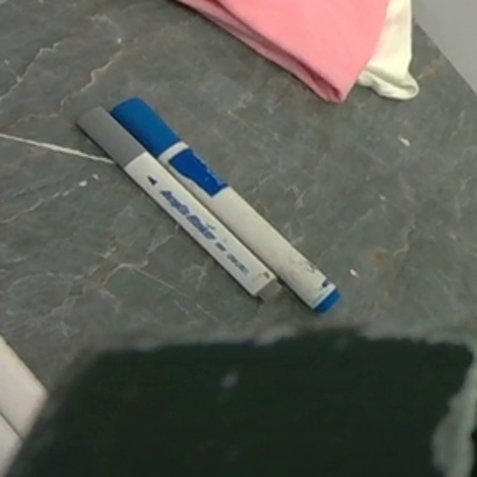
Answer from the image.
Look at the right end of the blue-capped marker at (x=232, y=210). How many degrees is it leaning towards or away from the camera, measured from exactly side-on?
7 degrees towards the camera.
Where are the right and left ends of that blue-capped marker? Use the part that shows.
(x=333, y=306) and (x=120, y=104)
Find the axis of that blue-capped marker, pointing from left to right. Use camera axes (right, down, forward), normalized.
x=0.68, y=0.73, z=-0.08
